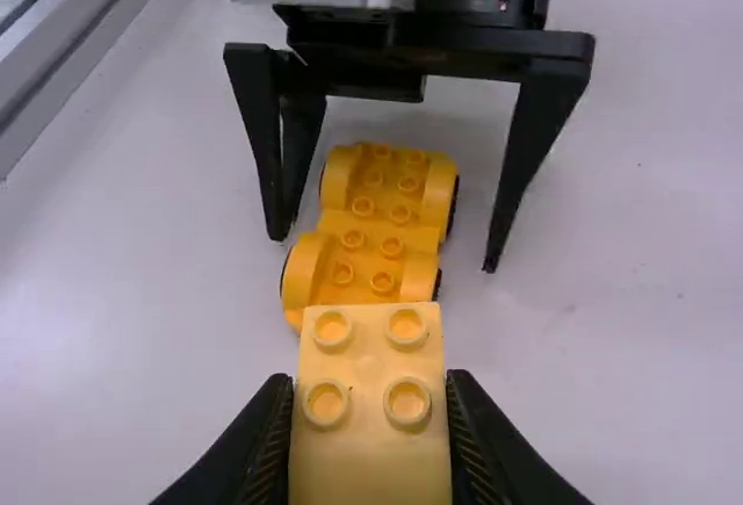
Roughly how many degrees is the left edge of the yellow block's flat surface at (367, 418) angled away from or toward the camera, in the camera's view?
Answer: away by 4 degrees
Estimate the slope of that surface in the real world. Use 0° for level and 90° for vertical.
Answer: 2 degrees
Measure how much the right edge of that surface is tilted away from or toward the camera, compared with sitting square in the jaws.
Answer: toward by 3 degrees
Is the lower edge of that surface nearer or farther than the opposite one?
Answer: nearer
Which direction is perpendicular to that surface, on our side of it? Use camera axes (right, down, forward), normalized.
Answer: (-0.06, -0.53, -0.85)
